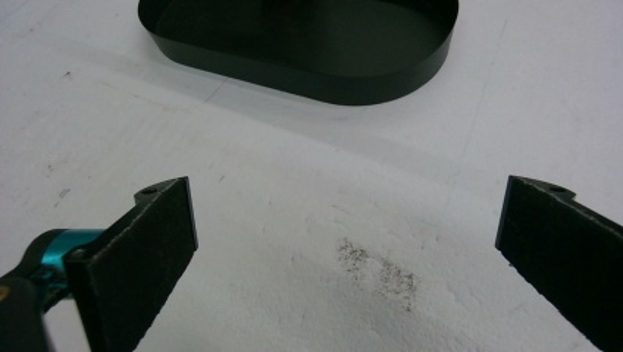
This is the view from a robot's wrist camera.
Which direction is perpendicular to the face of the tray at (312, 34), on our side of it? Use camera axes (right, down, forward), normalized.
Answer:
(-0.13, -0.47, -0.87)
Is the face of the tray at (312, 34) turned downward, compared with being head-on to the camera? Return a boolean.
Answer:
False
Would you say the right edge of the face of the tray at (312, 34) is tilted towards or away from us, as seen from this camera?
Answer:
Towards us.
